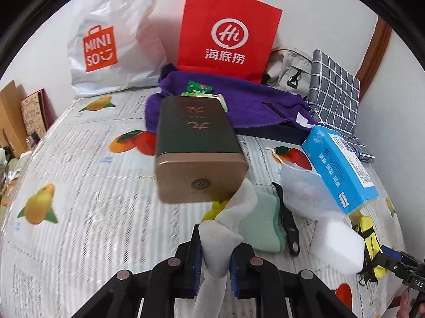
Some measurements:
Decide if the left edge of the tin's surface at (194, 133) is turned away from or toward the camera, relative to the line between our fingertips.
toward
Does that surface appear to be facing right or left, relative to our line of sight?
right
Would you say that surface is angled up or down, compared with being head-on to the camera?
up
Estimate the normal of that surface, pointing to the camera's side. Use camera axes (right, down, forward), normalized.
x=0.17, y=-0.68, z=-0.71
